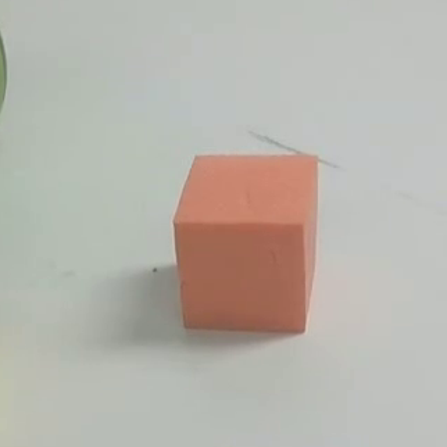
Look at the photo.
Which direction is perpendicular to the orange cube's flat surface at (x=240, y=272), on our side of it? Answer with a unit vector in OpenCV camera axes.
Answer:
(-0.15, 0.59, -0.80)
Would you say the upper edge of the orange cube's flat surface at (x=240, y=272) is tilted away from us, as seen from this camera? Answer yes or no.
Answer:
no
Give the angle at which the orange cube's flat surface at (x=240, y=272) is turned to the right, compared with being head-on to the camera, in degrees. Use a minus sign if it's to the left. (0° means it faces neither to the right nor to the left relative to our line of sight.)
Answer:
-10
